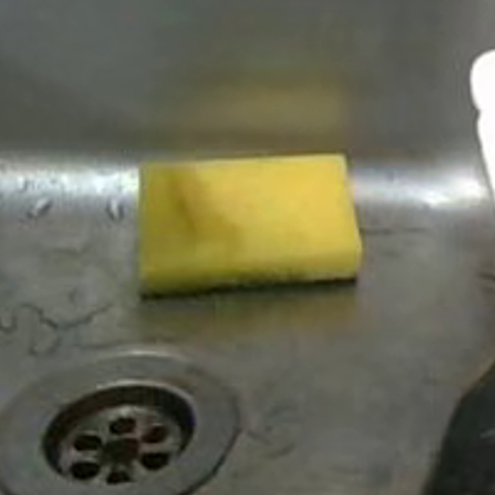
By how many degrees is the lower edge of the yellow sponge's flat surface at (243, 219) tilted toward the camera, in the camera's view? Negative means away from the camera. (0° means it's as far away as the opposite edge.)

35

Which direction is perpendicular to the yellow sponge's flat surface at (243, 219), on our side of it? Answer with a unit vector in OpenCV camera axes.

(-0.02, -0.56, -0.83)

